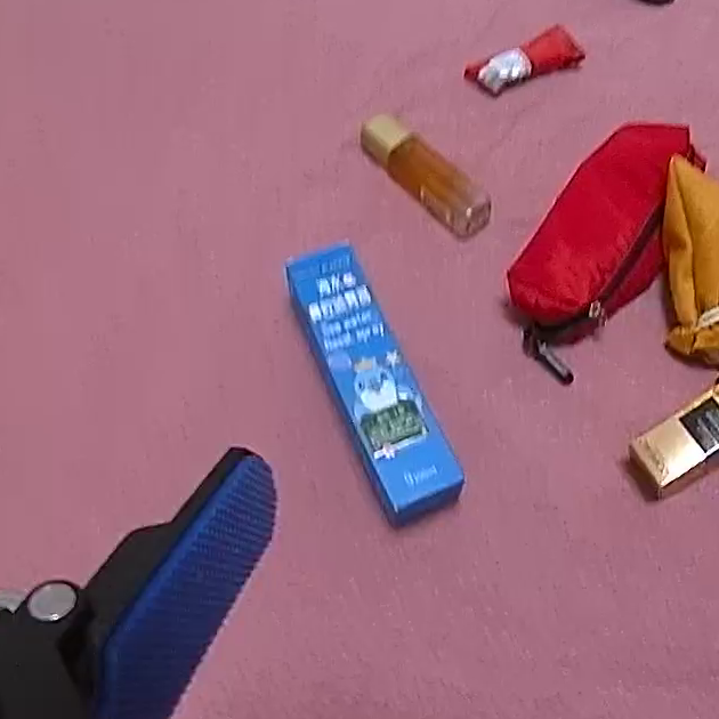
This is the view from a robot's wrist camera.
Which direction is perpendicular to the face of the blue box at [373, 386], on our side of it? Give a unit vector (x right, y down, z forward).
(-0.06, -0.41, -0.91)
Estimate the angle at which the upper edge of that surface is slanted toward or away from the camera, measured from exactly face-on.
away by 22 degrees
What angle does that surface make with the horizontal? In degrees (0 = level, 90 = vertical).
2 degrees
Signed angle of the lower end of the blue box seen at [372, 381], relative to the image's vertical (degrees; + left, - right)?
-26
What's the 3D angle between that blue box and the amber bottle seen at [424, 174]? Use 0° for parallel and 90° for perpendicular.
18 degrees
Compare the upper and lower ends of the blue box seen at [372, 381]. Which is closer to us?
lower
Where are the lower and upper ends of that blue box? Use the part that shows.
[437, 509] and [313, 250]
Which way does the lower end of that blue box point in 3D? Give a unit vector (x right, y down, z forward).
(0.39, 0.83, -0.40)
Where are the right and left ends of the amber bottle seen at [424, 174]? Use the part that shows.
[484, 228] and [365, 121]
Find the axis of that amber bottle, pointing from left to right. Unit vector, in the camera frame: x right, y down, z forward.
(0.65, 0.68, -0.33)
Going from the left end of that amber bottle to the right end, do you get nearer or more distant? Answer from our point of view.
nearer
